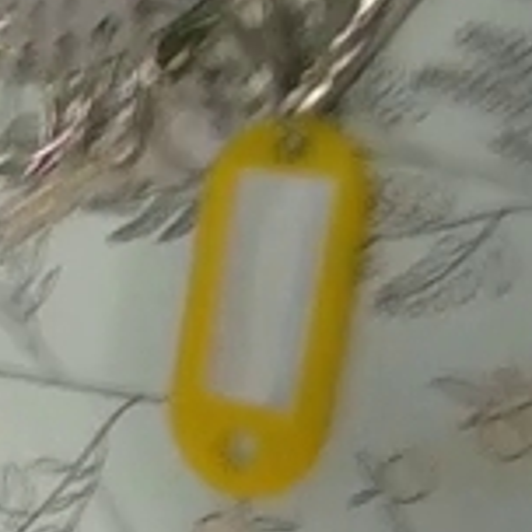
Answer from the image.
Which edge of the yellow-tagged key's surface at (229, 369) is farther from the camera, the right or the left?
the left edge
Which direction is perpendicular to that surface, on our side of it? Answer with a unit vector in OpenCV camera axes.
[-0.55, -0.08, -0.83]
